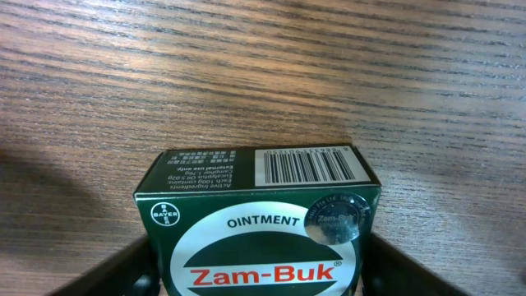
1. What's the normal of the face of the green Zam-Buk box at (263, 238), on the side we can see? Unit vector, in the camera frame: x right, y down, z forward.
x=0.01, y=0.40, z=-0.92
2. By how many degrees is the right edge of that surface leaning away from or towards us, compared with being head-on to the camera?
1 degree away from us
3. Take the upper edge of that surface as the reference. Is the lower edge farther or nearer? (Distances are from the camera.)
Farther
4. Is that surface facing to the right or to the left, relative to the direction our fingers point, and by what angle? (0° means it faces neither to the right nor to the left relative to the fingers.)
1 degree to the right
